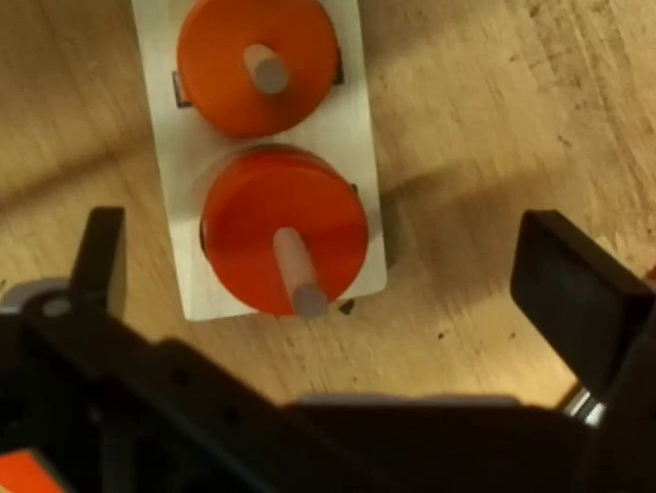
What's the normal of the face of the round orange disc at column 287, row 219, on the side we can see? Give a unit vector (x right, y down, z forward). [0.15, 0.35, -0.93]
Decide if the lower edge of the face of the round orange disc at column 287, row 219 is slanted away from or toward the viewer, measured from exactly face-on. away from the viewer
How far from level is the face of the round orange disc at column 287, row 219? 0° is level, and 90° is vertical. 3 deg
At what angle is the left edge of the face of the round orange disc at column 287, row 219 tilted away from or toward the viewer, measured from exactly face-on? 6 deg toward the viewer
